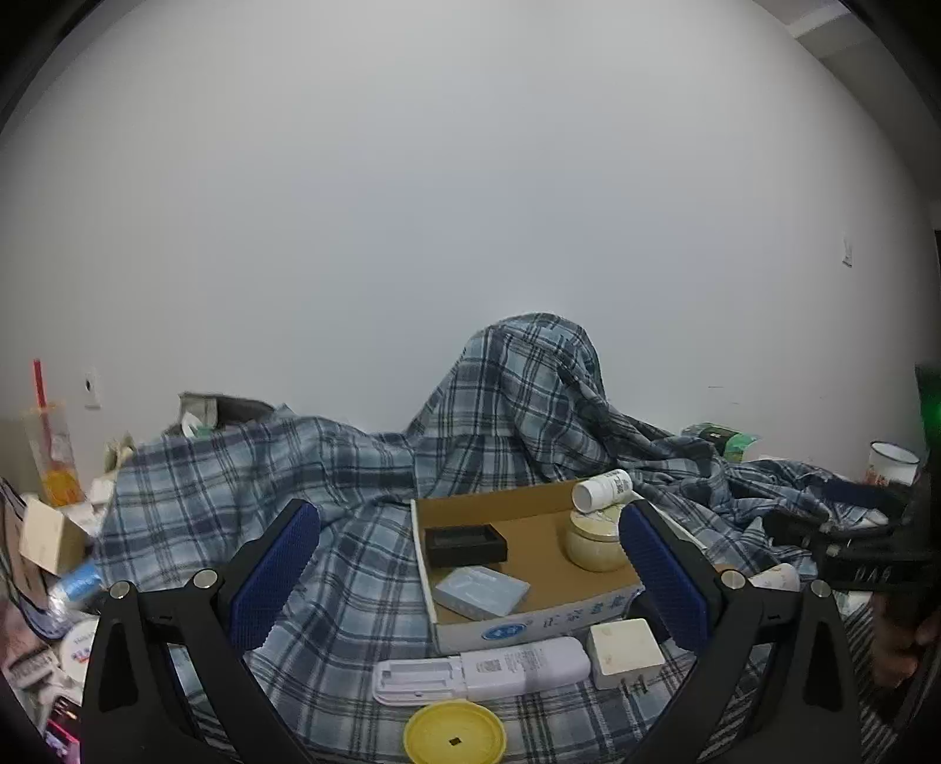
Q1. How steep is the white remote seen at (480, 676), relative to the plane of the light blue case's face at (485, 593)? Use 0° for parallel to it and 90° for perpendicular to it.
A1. 5 degrees

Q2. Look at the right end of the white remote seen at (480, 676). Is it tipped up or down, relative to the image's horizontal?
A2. up

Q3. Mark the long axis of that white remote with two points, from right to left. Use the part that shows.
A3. (587, 652) and (370, 685)

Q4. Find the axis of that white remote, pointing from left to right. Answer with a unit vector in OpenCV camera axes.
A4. x=0.99, y=-0.08, z=0.14

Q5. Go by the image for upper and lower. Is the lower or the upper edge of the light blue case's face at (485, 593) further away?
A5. upper

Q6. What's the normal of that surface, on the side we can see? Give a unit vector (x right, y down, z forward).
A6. x=0.03, y=-0.98, z=-0.20

